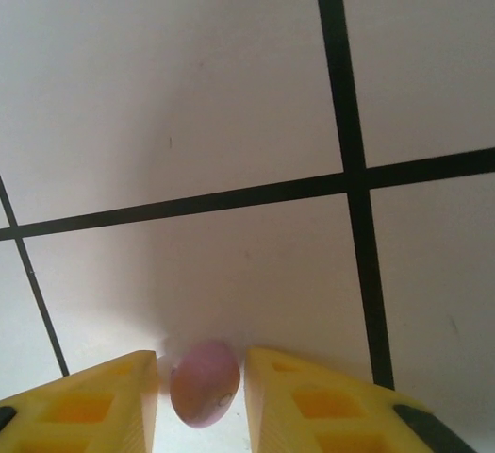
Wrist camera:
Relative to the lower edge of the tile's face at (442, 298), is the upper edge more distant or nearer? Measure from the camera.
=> Nearer.
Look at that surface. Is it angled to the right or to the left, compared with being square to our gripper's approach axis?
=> Left.
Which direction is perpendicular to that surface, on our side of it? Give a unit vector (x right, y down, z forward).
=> (-0.31, 0.29, -0.90)
